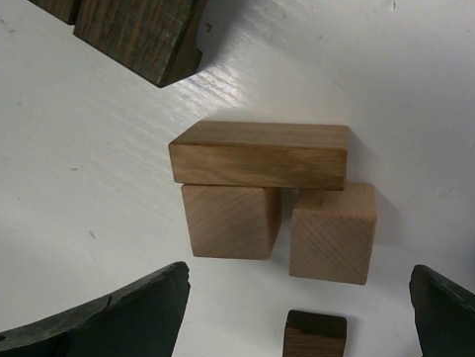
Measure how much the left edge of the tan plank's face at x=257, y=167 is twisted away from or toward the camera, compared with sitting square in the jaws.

5 degrees away

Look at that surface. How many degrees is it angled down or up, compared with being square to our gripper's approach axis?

23 degrees up

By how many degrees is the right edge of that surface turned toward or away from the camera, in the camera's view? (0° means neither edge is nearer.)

14 degrees toward

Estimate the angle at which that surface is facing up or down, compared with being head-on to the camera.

19 degrees down

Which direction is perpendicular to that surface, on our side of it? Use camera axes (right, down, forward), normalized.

[-0.27, 0.35, -0.90]

